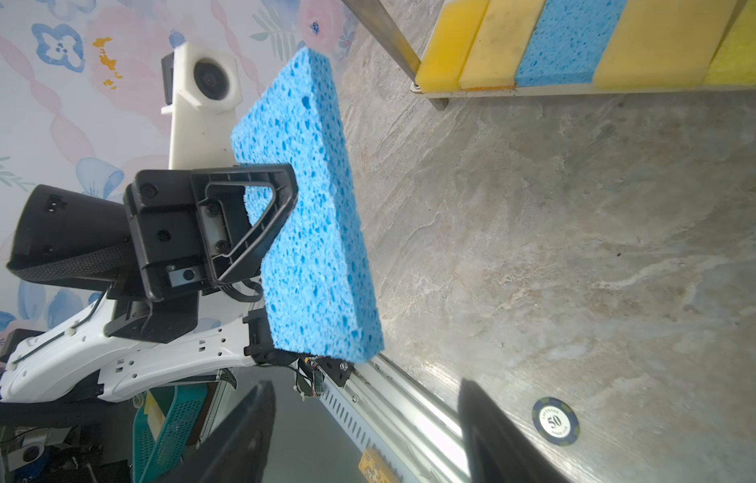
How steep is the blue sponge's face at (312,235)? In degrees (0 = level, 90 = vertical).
21°

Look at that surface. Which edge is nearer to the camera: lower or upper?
Upper

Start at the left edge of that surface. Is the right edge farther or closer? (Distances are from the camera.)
Closer

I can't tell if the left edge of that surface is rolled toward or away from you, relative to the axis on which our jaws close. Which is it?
Away

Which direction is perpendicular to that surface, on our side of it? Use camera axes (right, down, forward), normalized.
x=-0.65, y=0.13, z=-0.75

